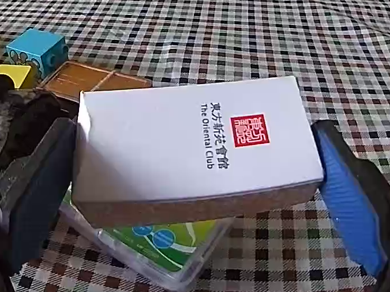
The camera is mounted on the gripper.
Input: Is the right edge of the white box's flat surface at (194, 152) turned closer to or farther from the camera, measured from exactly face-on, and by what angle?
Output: 0°
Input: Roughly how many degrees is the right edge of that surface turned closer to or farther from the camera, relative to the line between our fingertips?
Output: 1° closer
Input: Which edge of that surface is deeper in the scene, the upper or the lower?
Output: upper
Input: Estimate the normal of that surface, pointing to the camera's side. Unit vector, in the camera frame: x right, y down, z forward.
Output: (-0.01, -0.42, -0.91)
